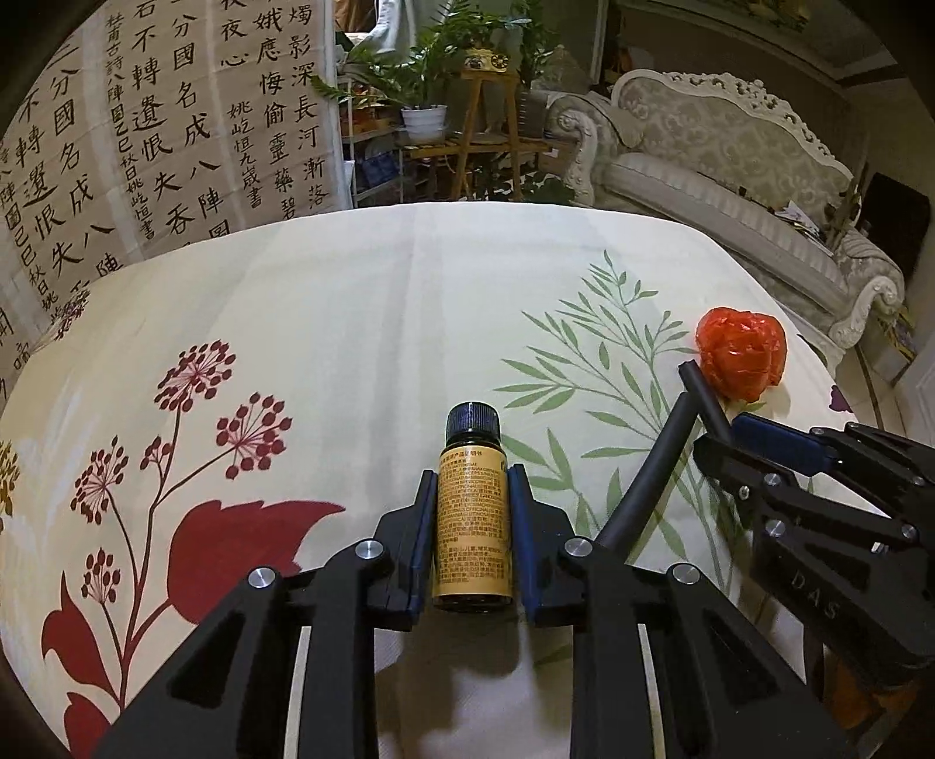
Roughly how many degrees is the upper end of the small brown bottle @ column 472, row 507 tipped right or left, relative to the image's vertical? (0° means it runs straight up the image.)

Right by 1 degree.

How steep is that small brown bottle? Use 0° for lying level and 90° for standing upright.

1 degree.

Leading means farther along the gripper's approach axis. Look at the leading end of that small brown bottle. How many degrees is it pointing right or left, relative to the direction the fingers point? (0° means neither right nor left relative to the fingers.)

Right by 2 degrees.

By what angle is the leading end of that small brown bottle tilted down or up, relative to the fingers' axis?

Up by 34 degrees.

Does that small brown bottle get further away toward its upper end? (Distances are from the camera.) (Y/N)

Y

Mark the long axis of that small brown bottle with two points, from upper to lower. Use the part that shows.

column 475, row 401 and column 470, row 611

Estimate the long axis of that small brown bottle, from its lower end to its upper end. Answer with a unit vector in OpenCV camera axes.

x=0.03, y=-0.74, z=0.67

